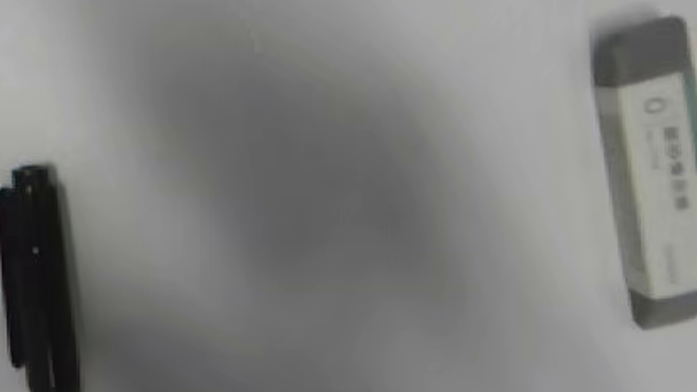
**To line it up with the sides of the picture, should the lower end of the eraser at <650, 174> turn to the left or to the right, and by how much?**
turn it 5 degrees left

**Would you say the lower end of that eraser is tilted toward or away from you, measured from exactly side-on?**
away

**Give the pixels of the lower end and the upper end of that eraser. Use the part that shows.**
<665, 326> and <636, 21>

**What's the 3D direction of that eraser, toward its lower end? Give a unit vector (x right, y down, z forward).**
[0.17, 0.96, 0.21]

